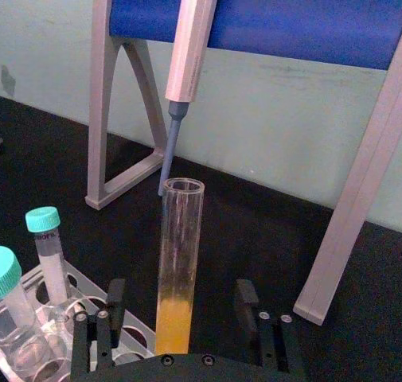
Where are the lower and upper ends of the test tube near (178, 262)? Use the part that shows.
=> (171, 356) and (184, 178)
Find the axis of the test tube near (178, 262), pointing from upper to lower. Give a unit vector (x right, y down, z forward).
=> x=-0.09, y=0.91, z=0.40
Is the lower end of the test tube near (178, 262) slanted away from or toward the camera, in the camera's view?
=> Away from the camera
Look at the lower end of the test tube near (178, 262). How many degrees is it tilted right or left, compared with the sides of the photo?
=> Left by 4 degrees
